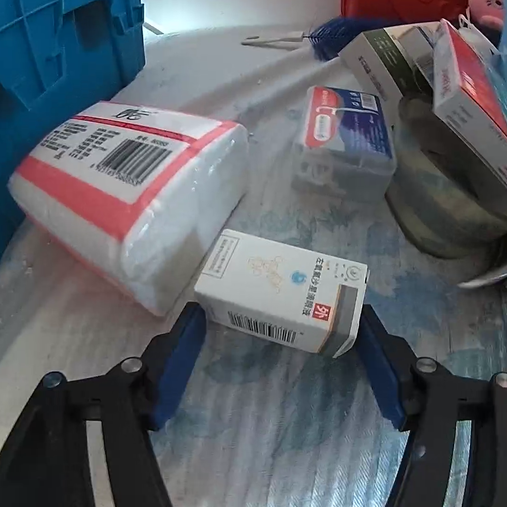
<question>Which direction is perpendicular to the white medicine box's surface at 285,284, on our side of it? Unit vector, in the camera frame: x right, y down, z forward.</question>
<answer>[-0.05, -0.51, -0.86]</answer>
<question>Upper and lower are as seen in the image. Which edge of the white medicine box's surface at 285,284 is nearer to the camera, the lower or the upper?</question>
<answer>the lower edge</answer>
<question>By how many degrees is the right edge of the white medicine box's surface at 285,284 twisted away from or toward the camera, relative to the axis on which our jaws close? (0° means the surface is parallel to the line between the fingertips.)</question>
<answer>0°</answer>
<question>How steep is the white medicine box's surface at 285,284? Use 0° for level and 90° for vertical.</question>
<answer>0°</answer>
